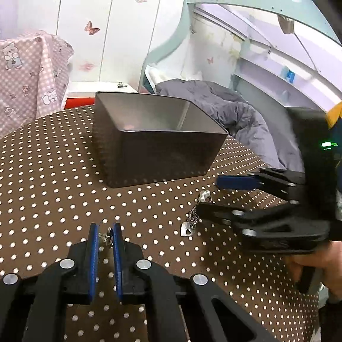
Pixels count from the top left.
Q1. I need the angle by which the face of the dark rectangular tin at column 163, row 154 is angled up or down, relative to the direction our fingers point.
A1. 34 degrees down.

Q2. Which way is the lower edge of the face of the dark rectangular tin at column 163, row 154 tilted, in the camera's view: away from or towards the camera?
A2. Away.

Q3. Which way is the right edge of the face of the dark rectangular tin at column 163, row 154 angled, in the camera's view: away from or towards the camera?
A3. Away.

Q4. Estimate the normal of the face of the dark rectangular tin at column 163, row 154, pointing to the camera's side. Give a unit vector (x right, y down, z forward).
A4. x=0.46, y=0.69, z=-0.55

